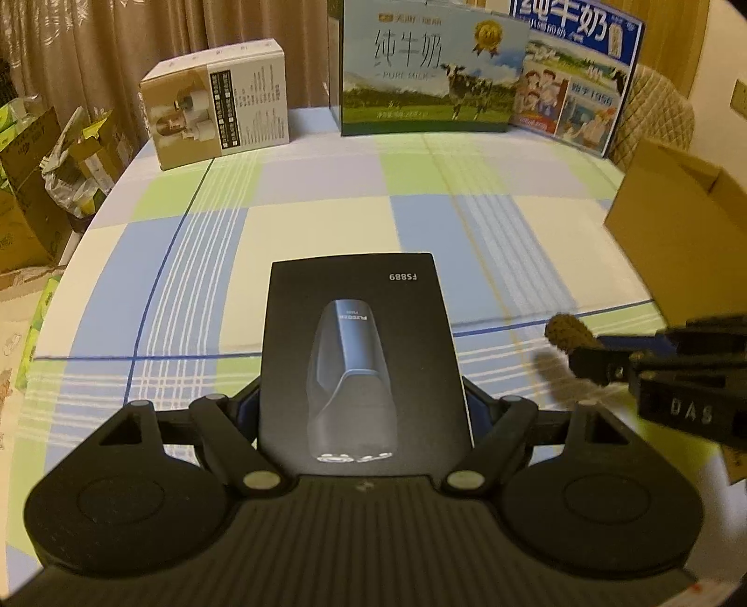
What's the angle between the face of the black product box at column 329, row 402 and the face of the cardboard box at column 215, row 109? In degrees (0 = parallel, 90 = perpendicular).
86 degrees
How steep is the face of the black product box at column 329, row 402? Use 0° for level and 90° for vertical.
6 degrees
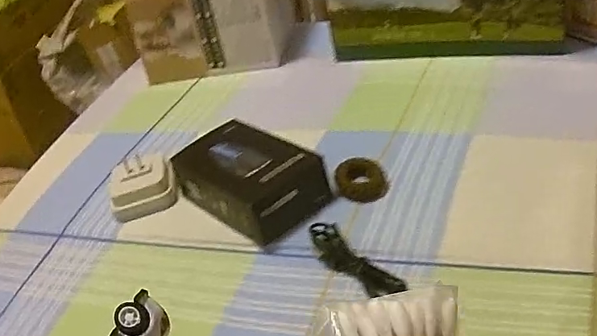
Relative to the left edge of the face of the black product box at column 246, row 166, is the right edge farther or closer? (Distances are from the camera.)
closer
